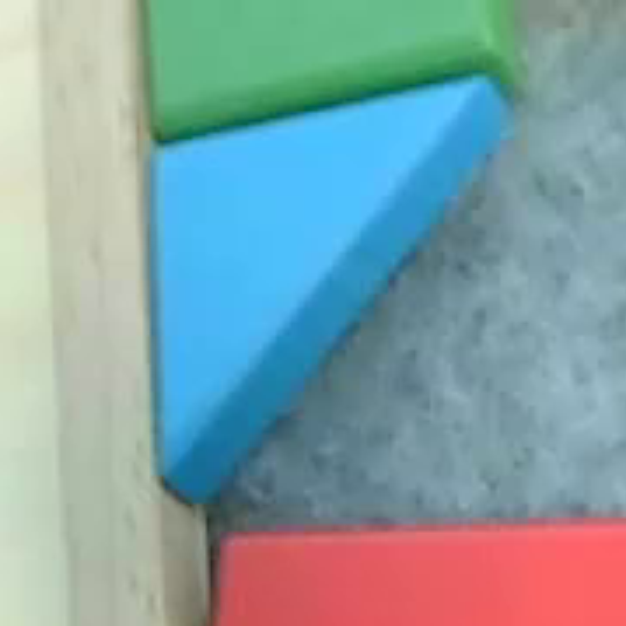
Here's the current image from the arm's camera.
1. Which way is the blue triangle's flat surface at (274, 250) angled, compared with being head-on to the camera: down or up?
up
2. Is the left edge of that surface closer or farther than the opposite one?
farther
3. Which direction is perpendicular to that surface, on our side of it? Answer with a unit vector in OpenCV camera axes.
x=-0.41, y=-0.45, z=-0.79
